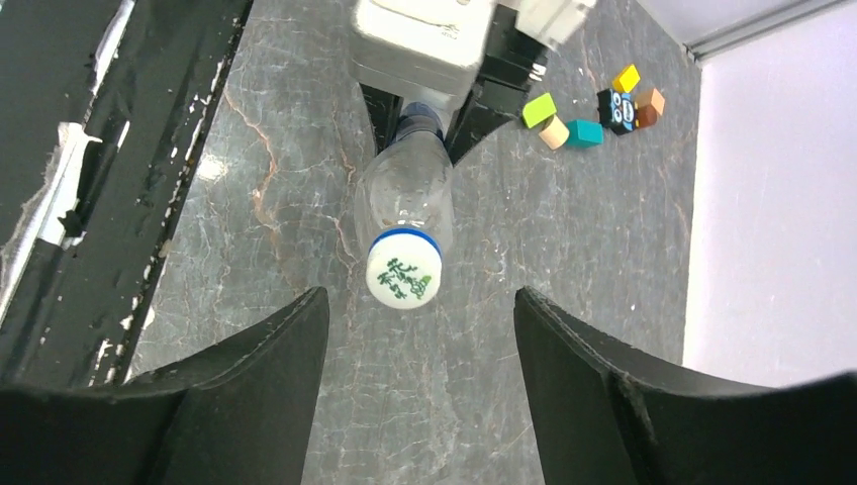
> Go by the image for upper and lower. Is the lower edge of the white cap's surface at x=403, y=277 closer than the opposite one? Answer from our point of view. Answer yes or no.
no
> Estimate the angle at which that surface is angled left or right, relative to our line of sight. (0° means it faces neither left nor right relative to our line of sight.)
left by 5°
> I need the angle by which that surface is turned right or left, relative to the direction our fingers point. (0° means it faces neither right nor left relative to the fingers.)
left by 1°
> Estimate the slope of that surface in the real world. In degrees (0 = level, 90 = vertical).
44°
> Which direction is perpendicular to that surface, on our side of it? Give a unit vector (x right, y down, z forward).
x=-0.02, y=0.37, z=-0.93
